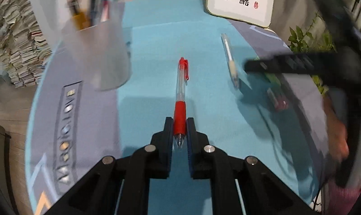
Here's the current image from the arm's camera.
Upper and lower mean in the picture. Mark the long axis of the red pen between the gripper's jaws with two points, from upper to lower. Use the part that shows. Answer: (182, 57) and (178, 147)
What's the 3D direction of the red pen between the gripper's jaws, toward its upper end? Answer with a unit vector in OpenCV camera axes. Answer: (0.04, -0.72, 0.69)
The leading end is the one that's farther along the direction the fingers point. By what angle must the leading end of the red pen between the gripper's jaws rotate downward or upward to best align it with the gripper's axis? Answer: Turn it 23° downward.
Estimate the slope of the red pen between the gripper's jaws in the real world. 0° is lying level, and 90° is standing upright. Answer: 17°.
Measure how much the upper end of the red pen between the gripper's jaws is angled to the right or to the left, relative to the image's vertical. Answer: 3° to the right.
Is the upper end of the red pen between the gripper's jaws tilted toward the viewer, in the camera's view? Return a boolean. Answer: False
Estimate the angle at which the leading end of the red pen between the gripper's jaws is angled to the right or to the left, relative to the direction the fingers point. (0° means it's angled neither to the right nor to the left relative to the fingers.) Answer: 2° to the right.
